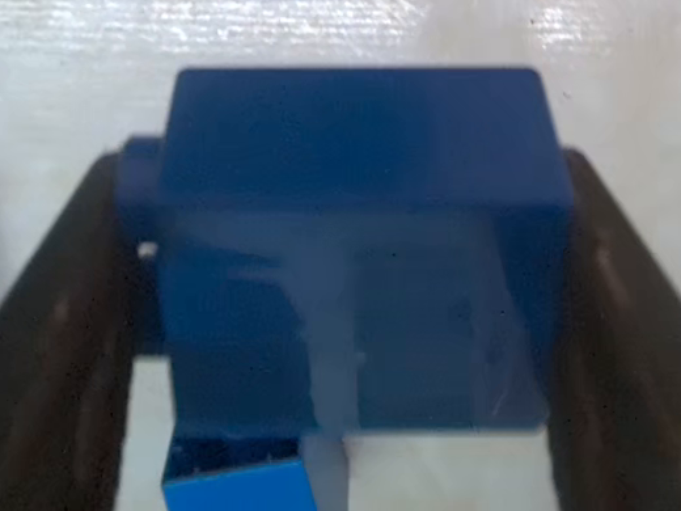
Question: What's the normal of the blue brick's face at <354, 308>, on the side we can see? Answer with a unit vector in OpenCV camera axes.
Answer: x=0.03, y=0.75, z=-0.66

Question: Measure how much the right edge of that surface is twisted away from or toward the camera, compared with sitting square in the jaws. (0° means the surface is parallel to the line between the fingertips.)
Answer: 1 degree away from the camera

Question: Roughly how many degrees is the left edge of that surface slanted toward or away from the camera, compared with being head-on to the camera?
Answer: 4 degrees toward the camera

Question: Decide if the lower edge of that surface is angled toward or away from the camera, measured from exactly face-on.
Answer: Away from the camera

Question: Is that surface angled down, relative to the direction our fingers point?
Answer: No

